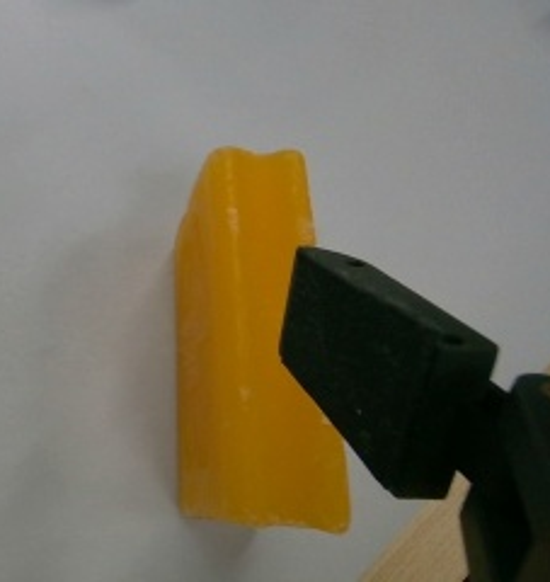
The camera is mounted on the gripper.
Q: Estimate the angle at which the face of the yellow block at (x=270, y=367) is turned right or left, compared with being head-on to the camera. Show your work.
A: Normal (right, down, forward): [0.30, -0.32, -0.90]
Result: 18° right.
